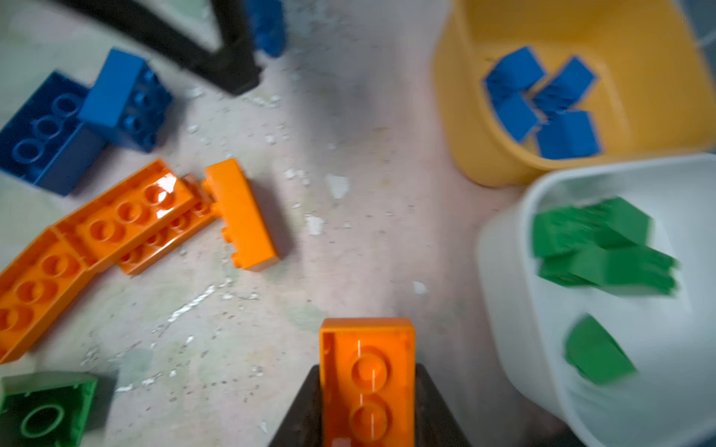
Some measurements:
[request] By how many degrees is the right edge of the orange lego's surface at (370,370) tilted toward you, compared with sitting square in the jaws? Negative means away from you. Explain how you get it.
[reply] Normal (right, down, forward): x=0.02, y=-0.05, z=-1.00
Line between the fingertips: x=1.00, y=0.00, z=-0.01
Result: -2
